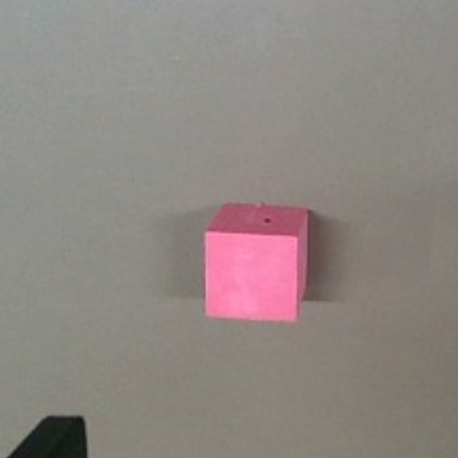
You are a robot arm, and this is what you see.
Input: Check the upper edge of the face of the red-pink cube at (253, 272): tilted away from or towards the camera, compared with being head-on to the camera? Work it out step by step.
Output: Normal (right, down, forward): x=-0.19, y=0.33, z=-0.92
Result: Towards
